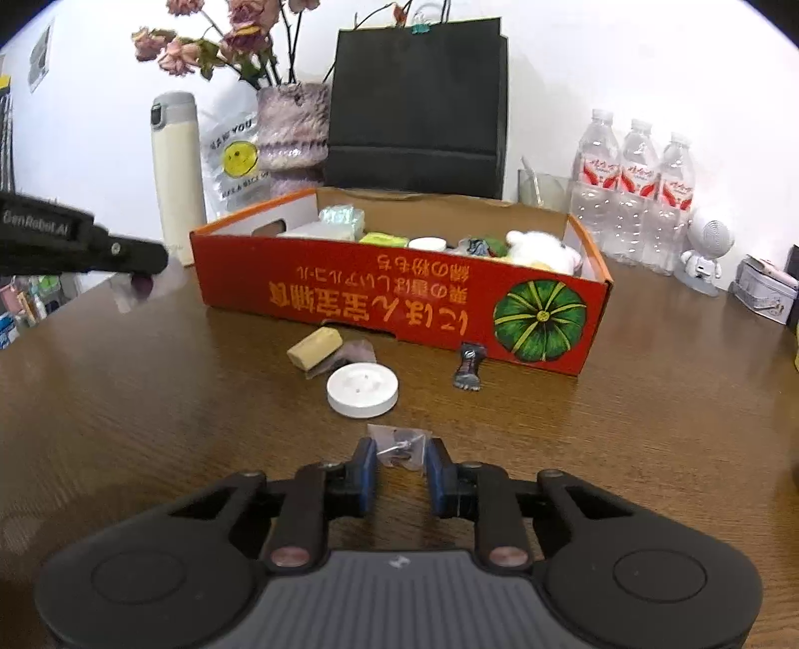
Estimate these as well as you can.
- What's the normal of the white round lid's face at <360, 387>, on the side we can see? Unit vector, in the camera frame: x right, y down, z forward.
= x=0.00, y=-0.86, z=-0.52
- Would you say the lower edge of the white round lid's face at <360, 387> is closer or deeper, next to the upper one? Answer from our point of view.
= closer
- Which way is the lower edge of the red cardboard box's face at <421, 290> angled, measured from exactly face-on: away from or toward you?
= away
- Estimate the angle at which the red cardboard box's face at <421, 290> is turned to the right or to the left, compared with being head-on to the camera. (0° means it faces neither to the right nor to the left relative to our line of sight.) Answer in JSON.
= {"direction": "left", "degrees": 17}
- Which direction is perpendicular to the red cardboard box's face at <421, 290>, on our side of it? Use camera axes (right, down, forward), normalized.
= x=-0.31, y=0.49, z=-0.82
